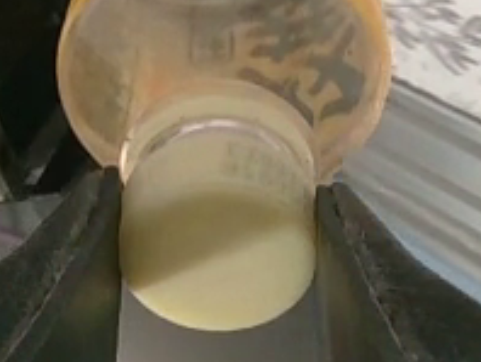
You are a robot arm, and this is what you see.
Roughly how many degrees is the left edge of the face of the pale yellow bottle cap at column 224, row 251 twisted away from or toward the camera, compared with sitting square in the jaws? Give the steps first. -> Normal (right, down, forward): x=0.03, y=0.54, z=-0.84
Line between the fingertips: x=1.00, y=0.00, z=0.01
Result: 2° toward the camera
